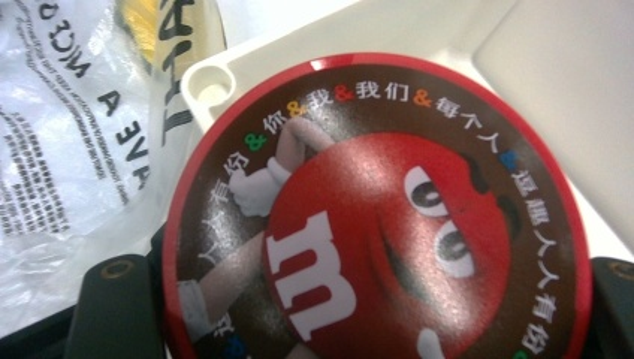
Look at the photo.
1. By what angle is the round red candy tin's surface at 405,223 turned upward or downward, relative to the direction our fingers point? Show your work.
Normal (right, down, forward): x=-0.02, y=-0.21, z=-0.98
Fingers: x=-0.01, y=-0.31, z=0.95
Result: 30 degrees upward
